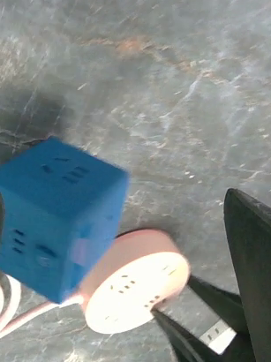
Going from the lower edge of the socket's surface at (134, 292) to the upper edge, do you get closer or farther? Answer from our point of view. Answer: Closer
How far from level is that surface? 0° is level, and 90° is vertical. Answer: 2 degrees
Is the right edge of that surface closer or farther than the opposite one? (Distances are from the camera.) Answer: Farther
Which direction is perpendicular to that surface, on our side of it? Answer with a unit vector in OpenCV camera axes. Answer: [0.48, 0.55, -0.68]
